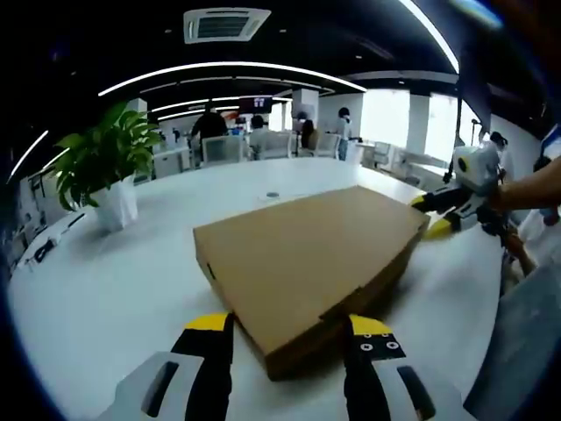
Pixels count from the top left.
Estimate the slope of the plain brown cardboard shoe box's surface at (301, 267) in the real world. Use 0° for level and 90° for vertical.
2°.

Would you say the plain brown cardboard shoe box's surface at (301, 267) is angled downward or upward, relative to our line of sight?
Up.

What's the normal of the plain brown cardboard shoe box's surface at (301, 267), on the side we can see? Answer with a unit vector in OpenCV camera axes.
(0.00, -0.89, -0.46)

